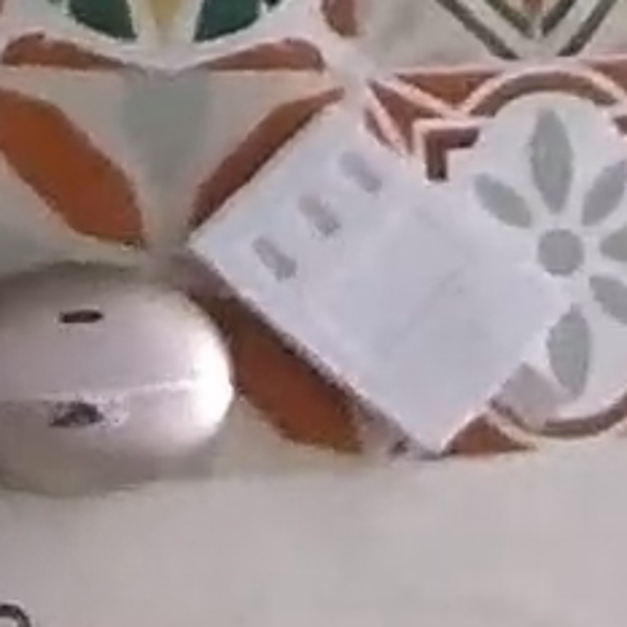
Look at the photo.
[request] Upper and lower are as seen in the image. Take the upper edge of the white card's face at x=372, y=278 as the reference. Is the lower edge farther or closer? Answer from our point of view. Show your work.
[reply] Normal (right, down, forward): (0.20, -0.15, -0.97)
Result: Closer
